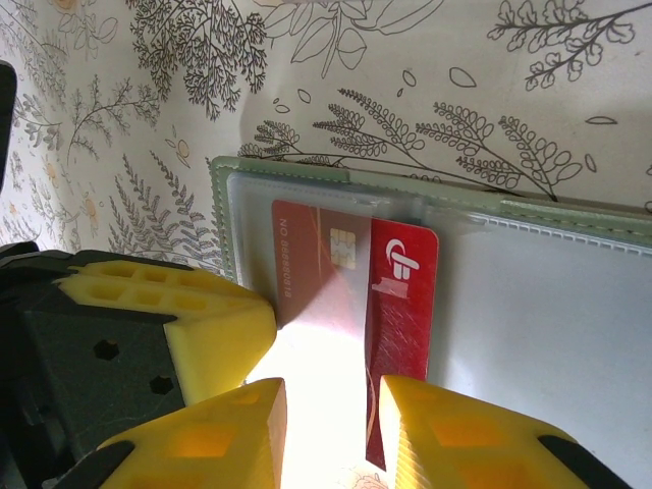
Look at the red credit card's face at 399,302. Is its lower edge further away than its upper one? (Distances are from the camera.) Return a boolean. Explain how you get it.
Normal (right, down, forward): [-0.58, 0.31, -0.76]
Result: True
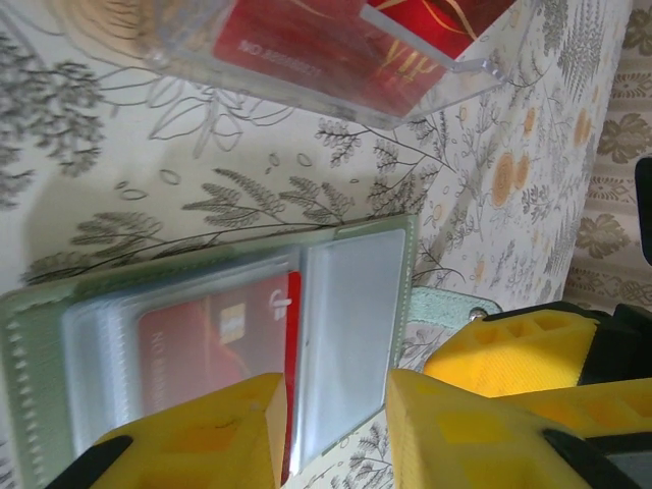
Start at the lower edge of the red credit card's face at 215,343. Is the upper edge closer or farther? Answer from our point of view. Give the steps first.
Normal (right, down, forward): [0.75, 0.21, -0.62]
Result: Closer
